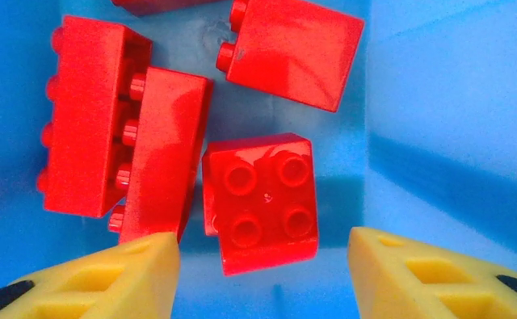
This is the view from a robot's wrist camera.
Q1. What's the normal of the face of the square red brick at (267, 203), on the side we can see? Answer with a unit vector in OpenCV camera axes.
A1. [0.06, 0.18, -0.98]

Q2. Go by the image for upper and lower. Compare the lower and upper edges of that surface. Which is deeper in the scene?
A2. the lower edge

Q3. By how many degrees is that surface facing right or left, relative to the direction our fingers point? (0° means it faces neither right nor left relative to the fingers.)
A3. 4° right

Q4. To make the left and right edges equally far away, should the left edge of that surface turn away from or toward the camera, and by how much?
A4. turn it 5° away from the camera

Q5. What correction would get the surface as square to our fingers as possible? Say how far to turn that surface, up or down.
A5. turn it 21° down

